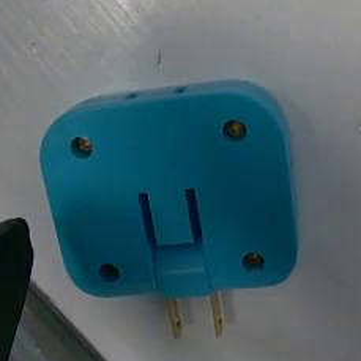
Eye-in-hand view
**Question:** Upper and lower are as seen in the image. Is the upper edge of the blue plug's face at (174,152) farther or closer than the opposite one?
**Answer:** closer

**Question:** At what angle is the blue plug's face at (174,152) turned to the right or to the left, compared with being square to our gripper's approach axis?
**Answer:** 7 degrees left

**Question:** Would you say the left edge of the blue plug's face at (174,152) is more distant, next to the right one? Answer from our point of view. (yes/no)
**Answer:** yes

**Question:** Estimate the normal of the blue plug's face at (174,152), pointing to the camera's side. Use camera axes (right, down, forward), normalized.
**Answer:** [-0.18, 0.33, -0.93]

